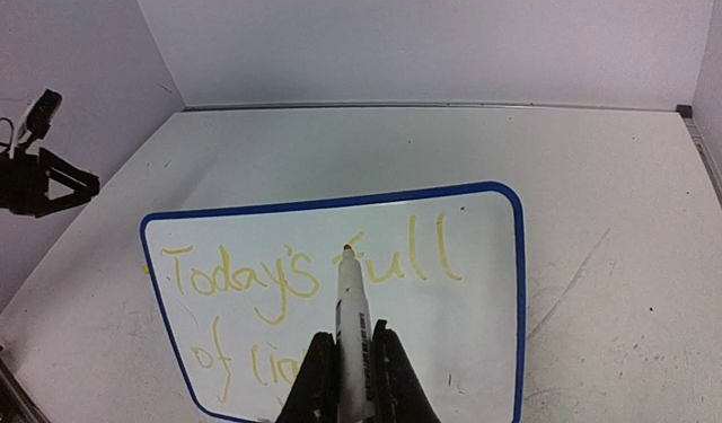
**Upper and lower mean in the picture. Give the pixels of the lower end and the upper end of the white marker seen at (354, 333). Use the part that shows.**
(358, 422) and (351, 245)

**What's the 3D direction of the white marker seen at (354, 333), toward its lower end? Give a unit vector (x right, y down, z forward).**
x=0.04, y=0.36, z=-0.93

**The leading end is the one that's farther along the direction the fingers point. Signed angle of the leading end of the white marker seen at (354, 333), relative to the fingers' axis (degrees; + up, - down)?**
-14

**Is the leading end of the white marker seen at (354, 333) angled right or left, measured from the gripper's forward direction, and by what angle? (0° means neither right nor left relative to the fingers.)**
1 degree left.

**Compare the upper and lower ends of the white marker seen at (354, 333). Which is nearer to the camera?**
Lower.

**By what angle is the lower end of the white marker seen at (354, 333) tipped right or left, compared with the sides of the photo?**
2 degrees right.

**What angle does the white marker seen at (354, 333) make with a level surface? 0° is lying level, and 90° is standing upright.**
24 degrees.

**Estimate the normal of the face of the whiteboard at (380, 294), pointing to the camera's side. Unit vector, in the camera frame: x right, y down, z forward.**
x=-0.21, y=0.22, z=-0.95

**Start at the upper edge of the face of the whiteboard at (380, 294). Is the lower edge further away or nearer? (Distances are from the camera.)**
Further away.

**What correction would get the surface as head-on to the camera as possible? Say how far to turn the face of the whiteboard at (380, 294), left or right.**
Turn it 10 degrees right.

